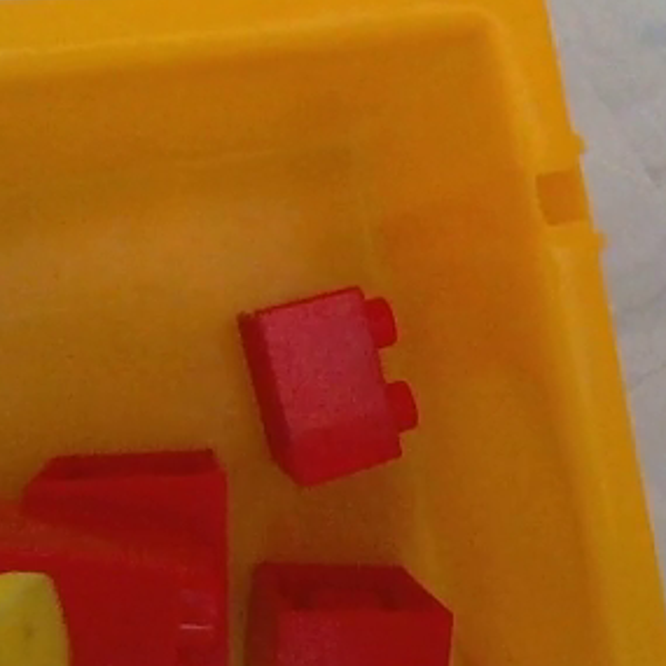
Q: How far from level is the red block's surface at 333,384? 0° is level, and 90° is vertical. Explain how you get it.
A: Normal (right, down, forward): (0.22, 0.05, -0.98)
Up: (0.21, 0.01, -0.98)
Result: 2°.
